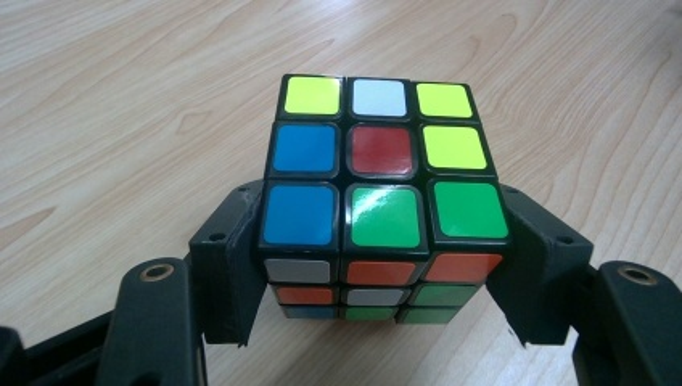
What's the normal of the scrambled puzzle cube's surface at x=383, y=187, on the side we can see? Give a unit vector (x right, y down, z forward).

x=0.02, y=-0.50, z=-0.87

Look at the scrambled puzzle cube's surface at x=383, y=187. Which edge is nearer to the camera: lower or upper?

The lower edge

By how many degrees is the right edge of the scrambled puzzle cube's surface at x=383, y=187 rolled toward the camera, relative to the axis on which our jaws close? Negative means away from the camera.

-1

